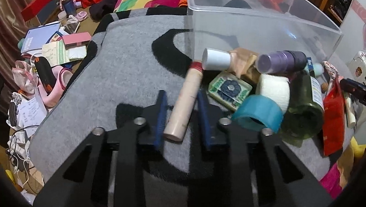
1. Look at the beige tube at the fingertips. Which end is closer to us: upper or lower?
Lower
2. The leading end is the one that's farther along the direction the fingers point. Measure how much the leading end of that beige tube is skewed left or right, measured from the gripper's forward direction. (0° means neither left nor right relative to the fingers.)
Right by 20 deg
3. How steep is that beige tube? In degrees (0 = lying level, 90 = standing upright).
1 deg
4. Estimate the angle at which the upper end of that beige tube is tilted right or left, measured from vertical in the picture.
Right by 19 deg
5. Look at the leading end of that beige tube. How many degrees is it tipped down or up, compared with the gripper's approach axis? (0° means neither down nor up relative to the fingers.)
Up by 29 deg
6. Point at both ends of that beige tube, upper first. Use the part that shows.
(198, 62) and (172, 140)
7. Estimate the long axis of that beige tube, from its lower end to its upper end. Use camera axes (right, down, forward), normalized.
x=0.30, y=-0.85, z=0.44
